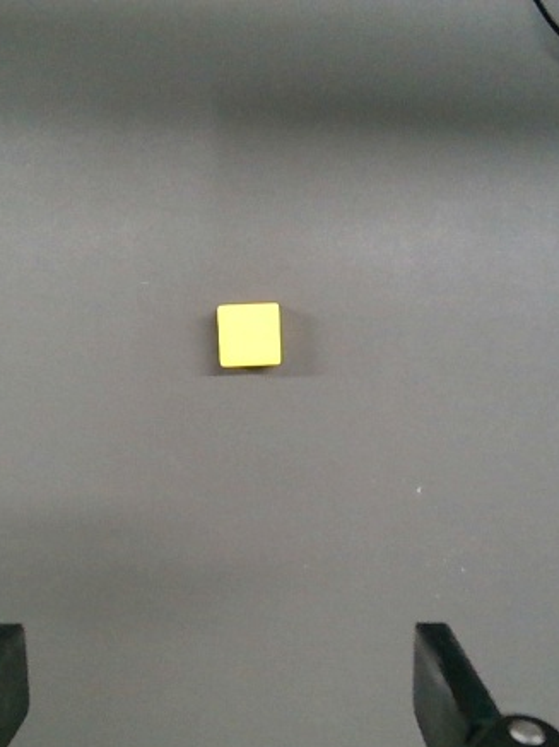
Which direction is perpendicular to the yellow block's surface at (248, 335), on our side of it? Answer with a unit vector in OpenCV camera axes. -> (0.05, 0.08, -1.00)
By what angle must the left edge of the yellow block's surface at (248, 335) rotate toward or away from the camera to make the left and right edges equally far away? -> 0 degrees
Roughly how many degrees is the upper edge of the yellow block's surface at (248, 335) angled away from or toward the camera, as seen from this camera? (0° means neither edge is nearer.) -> Toward by 2 degrees
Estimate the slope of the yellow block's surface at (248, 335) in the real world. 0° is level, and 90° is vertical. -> 3 degrees
